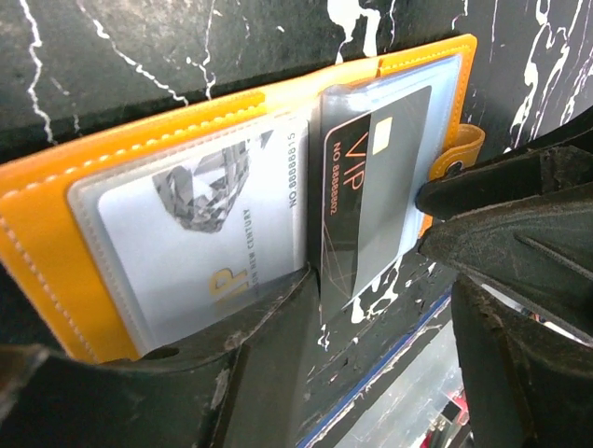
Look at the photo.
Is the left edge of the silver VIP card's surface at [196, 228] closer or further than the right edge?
closer
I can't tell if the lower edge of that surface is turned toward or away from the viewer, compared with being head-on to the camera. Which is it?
away from the viewer
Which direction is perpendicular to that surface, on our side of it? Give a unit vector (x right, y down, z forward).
(0.64, 0.47, -0.61)
